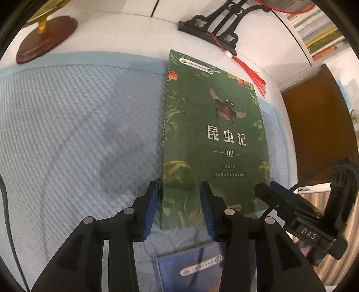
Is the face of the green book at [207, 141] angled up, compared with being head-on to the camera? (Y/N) Y
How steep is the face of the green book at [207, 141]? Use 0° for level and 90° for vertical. 2°
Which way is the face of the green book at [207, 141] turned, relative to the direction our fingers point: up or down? up
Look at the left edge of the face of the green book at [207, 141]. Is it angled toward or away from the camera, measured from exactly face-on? toward the camera
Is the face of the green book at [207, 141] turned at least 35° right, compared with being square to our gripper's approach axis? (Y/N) N
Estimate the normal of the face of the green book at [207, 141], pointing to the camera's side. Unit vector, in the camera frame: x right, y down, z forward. [0.38, -0.23, -0.90]
